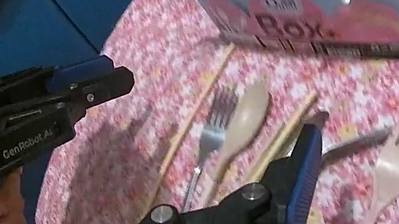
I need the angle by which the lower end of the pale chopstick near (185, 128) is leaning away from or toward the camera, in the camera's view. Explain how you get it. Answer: Ends: lower (143, 214); upper (234, 45)
Axis, upper to lower (right, down, forward): (-0.51, 0.85, -0.15)
Result: 6° toward the camera
